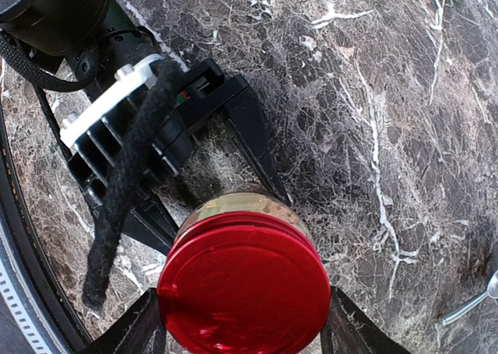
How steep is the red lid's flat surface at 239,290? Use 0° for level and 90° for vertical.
3 degrees
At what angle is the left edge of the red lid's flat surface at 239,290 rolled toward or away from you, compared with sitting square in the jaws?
1 degree away from me
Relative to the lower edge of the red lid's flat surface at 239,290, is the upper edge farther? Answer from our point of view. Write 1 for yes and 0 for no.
0
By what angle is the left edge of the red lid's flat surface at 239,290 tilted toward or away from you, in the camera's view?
2 degrees away from me
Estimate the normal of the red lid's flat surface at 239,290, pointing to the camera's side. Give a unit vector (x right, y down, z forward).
[0.00, 0.10, -1.00]
